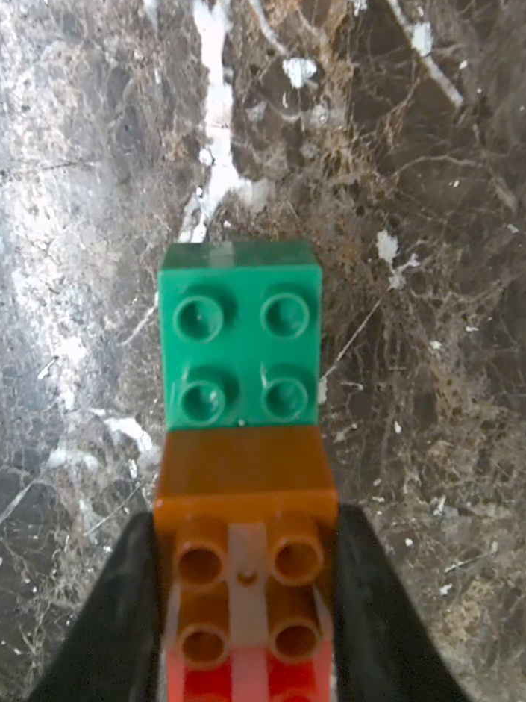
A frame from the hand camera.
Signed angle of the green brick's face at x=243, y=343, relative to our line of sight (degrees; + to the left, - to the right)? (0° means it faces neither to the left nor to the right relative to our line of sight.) -4
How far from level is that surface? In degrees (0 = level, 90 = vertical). 5°
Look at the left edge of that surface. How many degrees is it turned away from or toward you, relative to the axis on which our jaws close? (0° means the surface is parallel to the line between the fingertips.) toward me by 4°
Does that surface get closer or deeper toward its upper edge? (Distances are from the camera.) closer
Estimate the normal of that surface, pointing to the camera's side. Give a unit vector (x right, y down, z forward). x=0.10, y=0.37, z=-0.92
